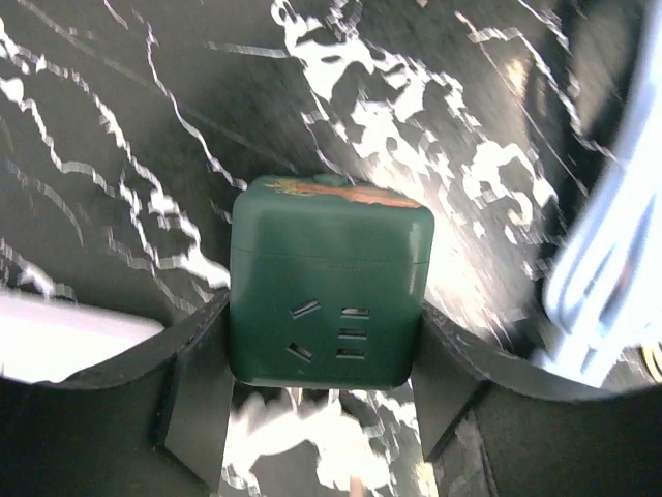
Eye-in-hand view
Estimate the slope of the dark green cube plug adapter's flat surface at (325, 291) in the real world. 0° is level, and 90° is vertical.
2°
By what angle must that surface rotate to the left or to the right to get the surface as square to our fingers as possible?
turn it 3° left
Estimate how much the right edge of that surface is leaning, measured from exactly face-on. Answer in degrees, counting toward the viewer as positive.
-2
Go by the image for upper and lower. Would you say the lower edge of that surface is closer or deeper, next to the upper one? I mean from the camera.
deeper
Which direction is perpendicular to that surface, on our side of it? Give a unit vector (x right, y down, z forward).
[0.05, 0.26, -0.96]
